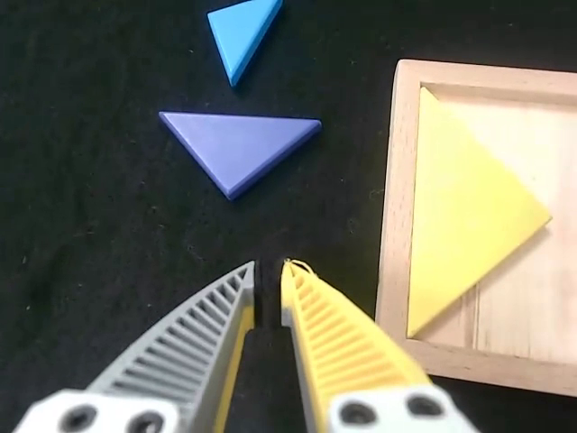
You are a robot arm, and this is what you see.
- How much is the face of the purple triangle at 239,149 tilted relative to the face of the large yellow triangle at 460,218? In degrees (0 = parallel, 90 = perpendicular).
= 3 degrees
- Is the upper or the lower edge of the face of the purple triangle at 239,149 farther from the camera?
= the upper edge
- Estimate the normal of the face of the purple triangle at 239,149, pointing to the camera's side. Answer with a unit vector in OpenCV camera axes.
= (-0.04, -0.25, -0.97)
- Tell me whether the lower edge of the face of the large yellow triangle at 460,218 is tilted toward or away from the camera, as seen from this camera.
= toward the camera
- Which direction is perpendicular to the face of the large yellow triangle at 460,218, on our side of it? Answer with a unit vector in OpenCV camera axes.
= (-0.09, -0.26, -0.96)
